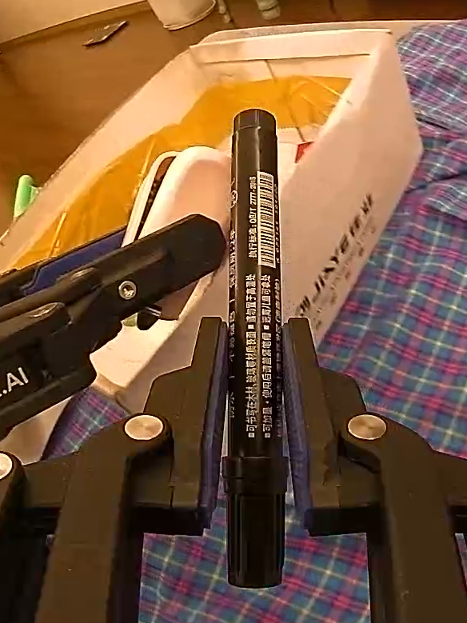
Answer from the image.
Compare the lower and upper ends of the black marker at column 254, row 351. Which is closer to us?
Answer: Lower.
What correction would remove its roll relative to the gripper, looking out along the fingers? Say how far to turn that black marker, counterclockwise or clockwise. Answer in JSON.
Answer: {"turn": "none", "degrees": 0}
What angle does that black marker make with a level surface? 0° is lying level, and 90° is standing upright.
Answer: 18°.
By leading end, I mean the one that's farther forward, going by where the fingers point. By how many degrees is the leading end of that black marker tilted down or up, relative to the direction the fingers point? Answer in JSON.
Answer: {"direction": "up", "degrees": 47}
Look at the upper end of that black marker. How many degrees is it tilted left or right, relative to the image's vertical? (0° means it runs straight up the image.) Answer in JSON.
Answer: {"direction": "none", "degrees": 0}
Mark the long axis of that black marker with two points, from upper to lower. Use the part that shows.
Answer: column 253, row 109 and column 255, row 589
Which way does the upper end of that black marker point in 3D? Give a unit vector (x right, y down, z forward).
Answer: [0.01, -0.96, 0.27]
